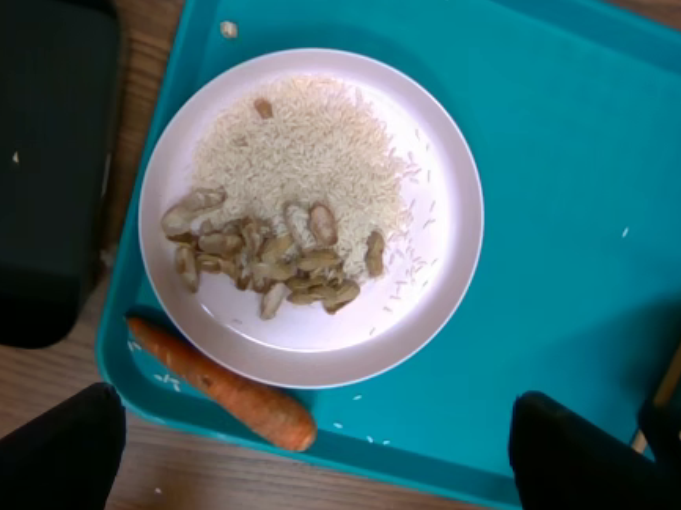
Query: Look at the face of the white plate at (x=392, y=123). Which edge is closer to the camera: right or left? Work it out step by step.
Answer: Normal (right, down, forward): [0.11, 0.27, -0.96]
Result: Left
